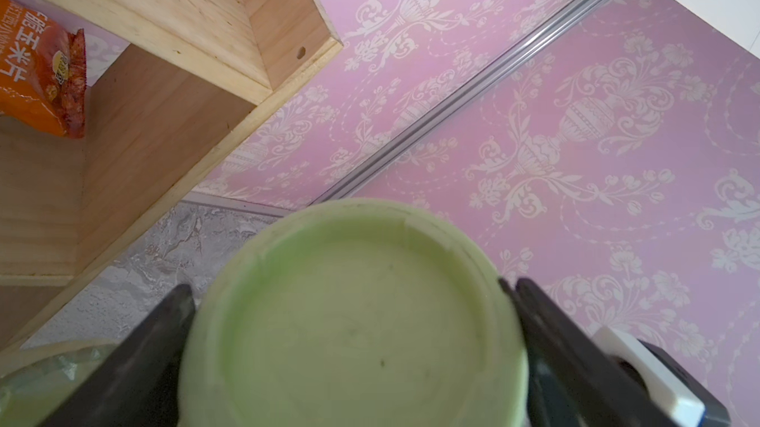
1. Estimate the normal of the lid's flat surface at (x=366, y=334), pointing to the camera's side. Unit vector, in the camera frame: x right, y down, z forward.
(-0.08, -0.59, -0.80)
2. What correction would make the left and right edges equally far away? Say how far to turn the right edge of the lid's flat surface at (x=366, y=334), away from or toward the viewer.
Turn it away from the viewer by 6 degrees.
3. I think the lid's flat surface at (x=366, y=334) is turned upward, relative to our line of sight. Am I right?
Yes.
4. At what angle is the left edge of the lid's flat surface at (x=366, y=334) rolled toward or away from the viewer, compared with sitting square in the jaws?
Away by 7 degrees.
